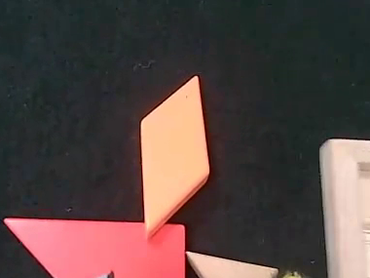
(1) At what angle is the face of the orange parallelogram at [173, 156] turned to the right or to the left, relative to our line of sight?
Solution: right by 1 deg
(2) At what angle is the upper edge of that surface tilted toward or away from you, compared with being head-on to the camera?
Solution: away by 29 deg
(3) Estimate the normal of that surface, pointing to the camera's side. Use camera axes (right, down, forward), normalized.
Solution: x=0.03, y=-0.51, z=-0.86
